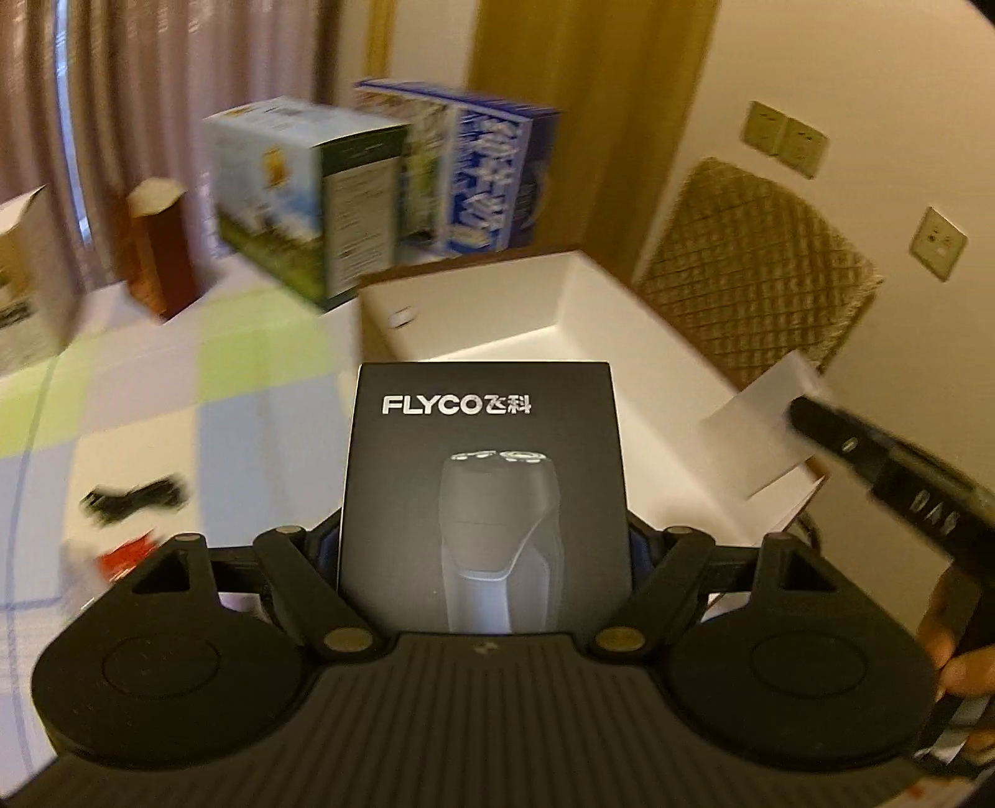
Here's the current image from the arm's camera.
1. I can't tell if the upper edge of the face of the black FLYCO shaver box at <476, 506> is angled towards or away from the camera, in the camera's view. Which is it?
Away from the camera.
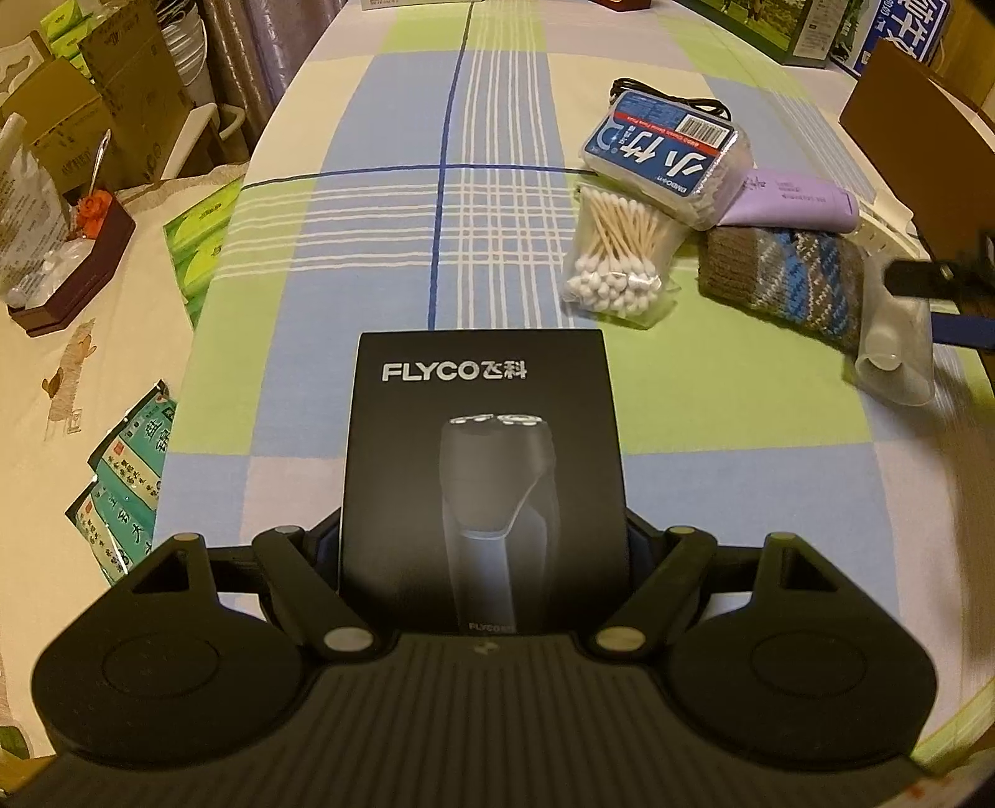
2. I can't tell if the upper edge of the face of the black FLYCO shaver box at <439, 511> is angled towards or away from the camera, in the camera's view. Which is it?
Away from the camera.
